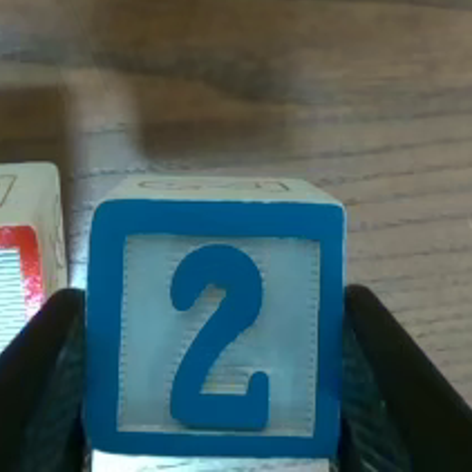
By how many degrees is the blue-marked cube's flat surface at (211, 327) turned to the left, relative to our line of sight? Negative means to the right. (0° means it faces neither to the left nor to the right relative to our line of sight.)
-2
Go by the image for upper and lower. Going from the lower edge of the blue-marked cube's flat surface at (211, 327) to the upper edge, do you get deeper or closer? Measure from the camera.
closer
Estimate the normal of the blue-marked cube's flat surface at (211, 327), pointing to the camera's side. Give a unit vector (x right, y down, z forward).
[0.07, 0.15, -0.99]
